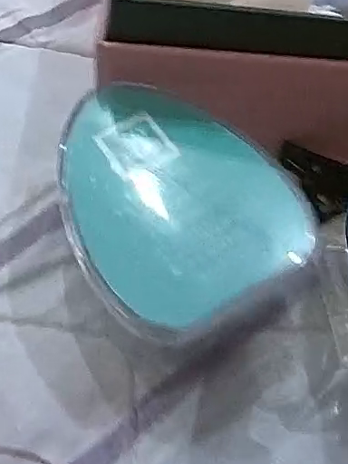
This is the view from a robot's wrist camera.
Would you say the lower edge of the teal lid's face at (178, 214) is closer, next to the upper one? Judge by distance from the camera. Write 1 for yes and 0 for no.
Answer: 1
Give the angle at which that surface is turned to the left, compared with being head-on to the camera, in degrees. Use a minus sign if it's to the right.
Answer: -4
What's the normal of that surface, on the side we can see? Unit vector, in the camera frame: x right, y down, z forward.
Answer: [0.05, -0.44, -0.90]
